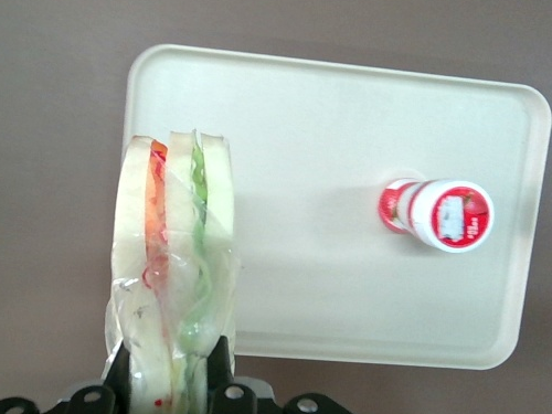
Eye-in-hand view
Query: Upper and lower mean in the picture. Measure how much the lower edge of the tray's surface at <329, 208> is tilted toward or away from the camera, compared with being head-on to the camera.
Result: Away by 5°
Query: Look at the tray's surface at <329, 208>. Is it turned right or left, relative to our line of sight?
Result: Right
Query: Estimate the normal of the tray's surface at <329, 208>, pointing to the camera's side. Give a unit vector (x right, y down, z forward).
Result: x=0.23, y=0.09, z=-0.97
